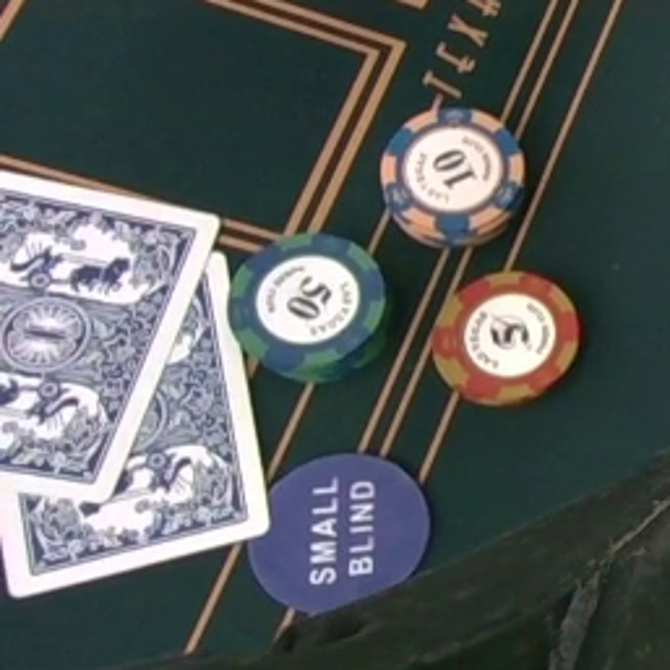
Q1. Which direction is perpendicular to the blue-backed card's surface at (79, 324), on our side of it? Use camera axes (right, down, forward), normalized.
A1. (-0.30, -0.10, -0.95)

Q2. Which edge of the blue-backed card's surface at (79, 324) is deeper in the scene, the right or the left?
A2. Left

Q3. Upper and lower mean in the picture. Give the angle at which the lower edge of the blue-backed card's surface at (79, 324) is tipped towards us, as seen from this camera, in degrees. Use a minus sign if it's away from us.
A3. 7

